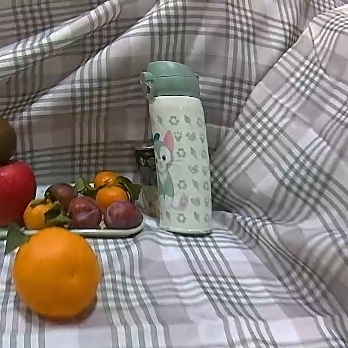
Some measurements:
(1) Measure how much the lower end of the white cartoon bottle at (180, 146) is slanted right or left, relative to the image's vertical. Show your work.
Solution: Ends: lower (190, 234); upper (162, 61)
Result: Right by 9 degrees
